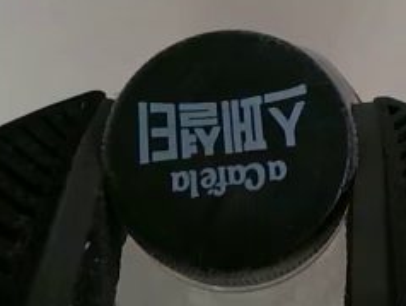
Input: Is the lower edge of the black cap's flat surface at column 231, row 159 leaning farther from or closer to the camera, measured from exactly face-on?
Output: closer to the camera
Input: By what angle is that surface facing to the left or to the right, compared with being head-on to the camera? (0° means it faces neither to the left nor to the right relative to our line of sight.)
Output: 6 degrees to the left
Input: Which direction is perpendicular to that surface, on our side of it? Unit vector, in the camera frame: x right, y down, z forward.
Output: (-0.14, -0.28, -0.95)
